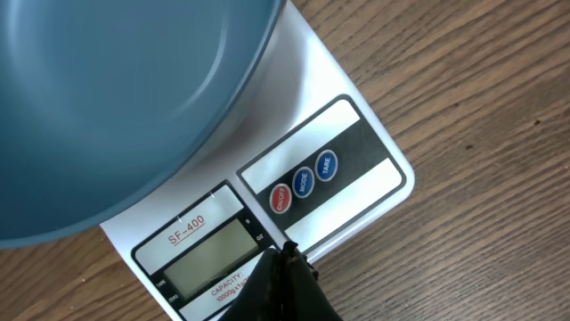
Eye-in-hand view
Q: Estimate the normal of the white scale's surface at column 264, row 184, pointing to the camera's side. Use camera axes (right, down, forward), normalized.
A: [-0.05, 0.09, -0.99]
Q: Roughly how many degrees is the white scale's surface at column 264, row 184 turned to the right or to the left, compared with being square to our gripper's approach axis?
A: 3° left.
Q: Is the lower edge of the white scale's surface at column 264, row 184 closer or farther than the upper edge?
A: Farther.
